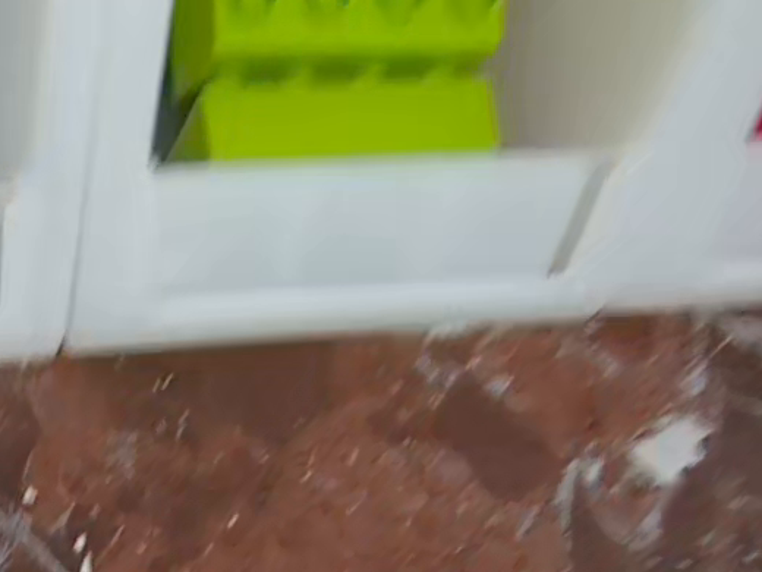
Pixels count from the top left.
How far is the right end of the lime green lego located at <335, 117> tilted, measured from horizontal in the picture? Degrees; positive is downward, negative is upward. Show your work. Ends: right <509, 111>; left <177, 122>
Result: -2
